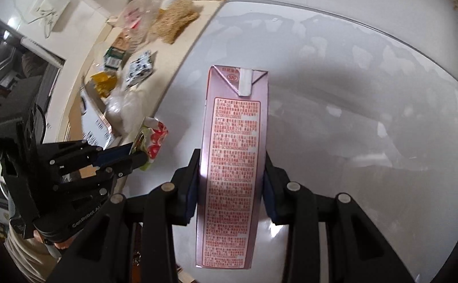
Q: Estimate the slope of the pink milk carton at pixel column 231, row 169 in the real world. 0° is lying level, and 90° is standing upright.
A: 3 degrees
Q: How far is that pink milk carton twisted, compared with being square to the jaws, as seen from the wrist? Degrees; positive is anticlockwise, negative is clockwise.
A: -5
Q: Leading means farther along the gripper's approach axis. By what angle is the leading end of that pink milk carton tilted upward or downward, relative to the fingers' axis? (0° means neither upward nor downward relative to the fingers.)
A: 62 degrees up
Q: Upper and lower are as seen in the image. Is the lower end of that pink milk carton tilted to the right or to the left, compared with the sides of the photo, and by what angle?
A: 5 degrees left
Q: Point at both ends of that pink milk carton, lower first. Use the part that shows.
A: column 221, row 269 and column 240, row 66
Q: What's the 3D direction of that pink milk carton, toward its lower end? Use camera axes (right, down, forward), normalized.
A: (-0.09, 1.00, -0.04)
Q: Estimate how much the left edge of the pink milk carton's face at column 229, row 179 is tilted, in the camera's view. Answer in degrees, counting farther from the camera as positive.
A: 0
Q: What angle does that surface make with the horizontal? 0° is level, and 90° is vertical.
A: 25 degrees
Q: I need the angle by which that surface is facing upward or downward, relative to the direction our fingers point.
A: 29 degrees up
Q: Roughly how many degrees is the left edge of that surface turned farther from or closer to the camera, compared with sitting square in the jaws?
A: 0 degrees
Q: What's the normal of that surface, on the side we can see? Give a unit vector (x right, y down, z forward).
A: (0.00, -0.04, -1.00)
